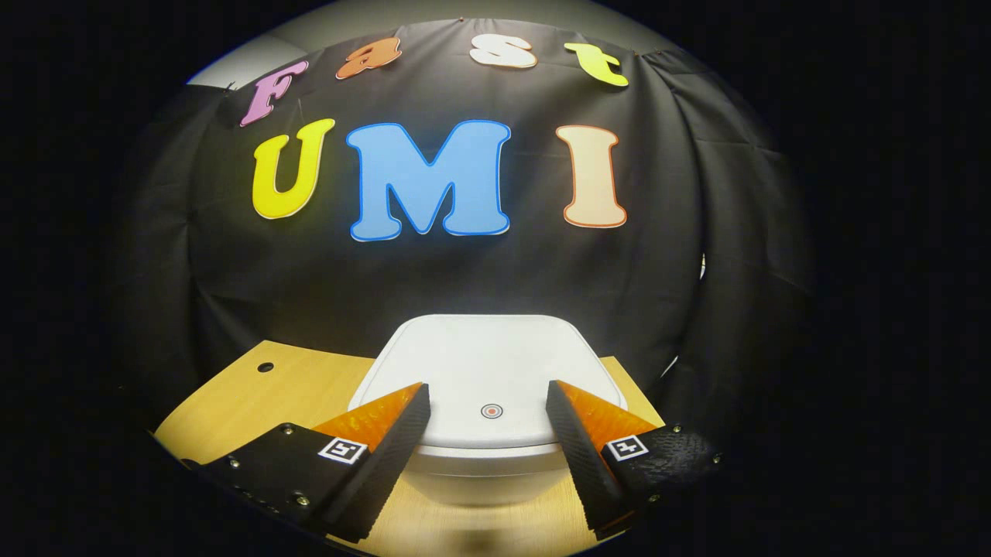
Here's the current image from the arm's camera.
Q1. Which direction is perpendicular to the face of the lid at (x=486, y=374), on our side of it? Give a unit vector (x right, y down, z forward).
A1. [0.02, -0.95, -0.30]

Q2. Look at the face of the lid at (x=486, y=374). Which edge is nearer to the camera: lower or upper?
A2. The lower edge

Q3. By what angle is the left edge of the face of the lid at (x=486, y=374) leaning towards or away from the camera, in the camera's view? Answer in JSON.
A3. {"direction": "none", "degrees": 0}

